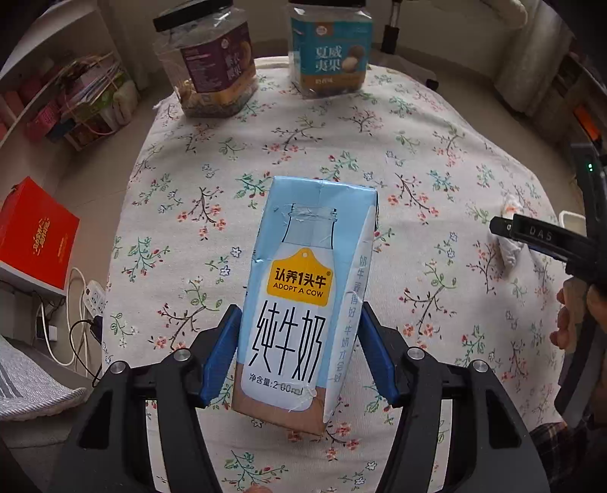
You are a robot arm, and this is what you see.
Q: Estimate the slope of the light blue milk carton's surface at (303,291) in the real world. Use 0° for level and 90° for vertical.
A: 13°.
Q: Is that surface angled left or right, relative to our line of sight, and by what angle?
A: 9° left.
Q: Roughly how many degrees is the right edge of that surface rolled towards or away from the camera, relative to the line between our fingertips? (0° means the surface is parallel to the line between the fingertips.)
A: 11° towards the camera.
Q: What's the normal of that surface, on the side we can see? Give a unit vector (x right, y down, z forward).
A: (-0.16, -0.20, -0.97)
